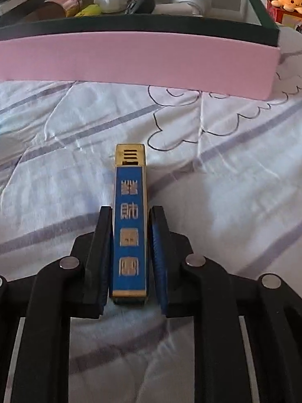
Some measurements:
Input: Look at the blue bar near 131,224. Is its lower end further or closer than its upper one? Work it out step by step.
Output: Ends: lower 131,303; upper 131,143
Axis, upper to lower (right, down, forward): x=0.05, y=0.81, z=-0.58
Result: closer
